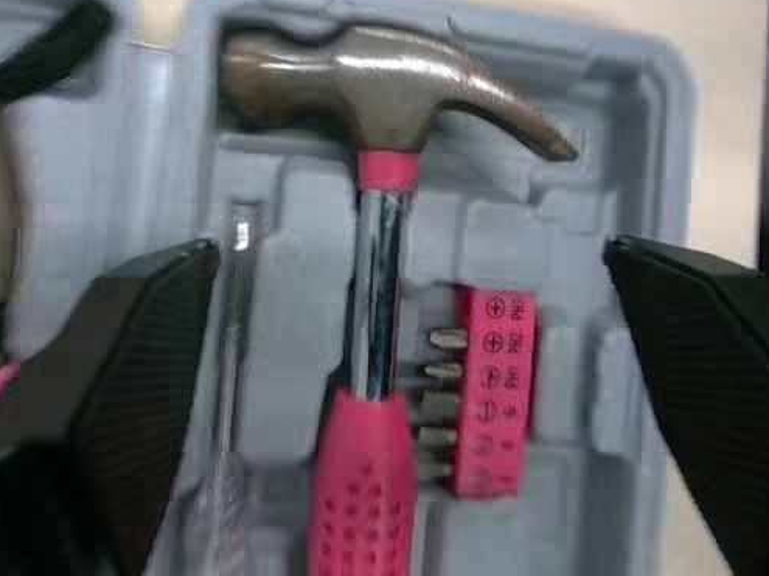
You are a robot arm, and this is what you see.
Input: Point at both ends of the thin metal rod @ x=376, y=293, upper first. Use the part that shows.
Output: x=383, y=191 and x=368, y=399
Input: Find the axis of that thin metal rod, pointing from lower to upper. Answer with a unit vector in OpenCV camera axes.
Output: (0.07, -1.00, -0.05)
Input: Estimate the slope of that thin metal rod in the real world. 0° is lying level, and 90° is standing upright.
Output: 5 degrees.
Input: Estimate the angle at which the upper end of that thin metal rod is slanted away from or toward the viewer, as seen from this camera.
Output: Toward by 3 degrees.
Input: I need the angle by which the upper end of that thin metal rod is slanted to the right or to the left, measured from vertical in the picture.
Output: Right by 4 degrees.
